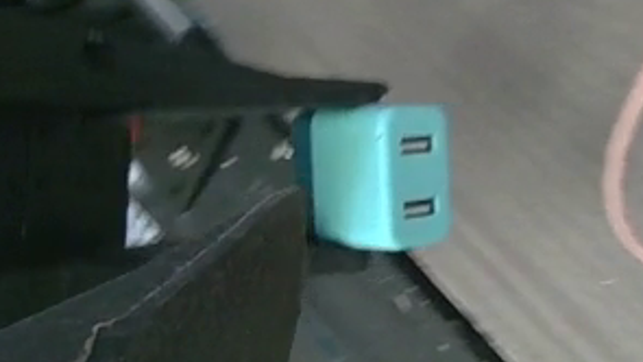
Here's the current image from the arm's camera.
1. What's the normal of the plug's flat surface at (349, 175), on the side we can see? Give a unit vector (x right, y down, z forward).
[-0.75, 0.05, -0.65]
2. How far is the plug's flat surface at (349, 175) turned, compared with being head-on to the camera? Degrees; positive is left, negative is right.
47
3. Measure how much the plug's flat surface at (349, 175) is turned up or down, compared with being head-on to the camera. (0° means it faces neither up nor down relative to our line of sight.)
down by 4 degrees
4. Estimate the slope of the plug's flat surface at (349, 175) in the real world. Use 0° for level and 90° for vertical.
3 degrees
